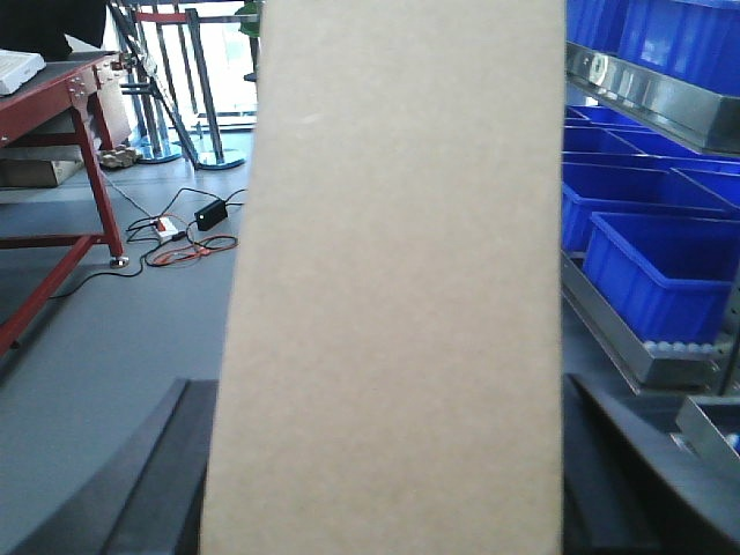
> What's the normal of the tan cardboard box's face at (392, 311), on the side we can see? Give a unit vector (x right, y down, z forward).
[-0.02, -0.17, -0.99]
